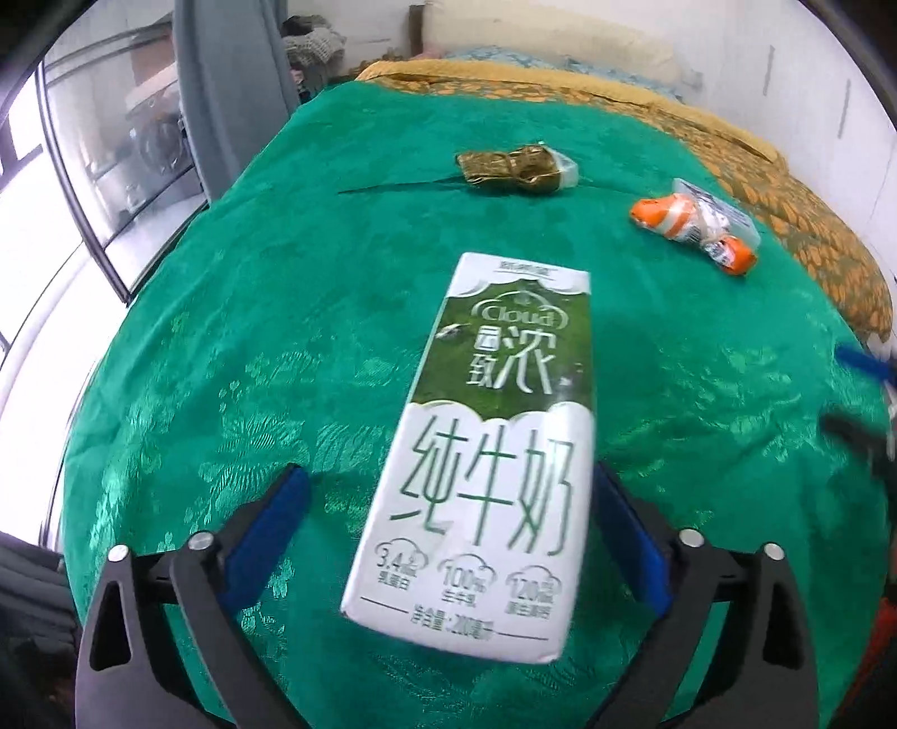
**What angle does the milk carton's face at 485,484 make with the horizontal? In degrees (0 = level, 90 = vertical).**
4 deg

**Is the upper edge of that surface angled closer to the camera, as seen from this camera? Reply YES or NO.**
NO

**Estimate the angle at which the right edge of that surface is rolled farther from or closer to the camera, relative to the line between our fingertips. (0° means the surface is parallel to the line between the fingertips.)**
5 deg closer

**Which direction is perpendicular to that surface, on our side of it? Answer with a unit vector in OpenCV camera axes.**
x=-0.06, y=-0.56, z=-0.82

